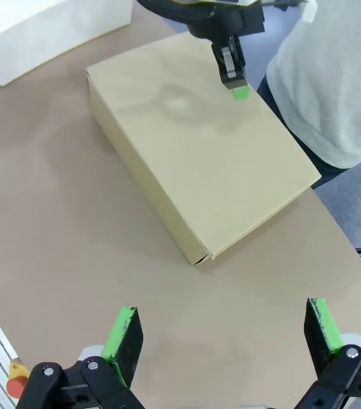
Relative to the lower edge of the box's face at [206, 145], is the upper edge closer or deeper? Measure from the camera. deeper
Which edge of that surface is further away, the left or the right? right
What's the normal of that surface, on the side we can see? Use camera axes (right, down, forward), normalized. x=0.13, y=-0.30, z=-0.95
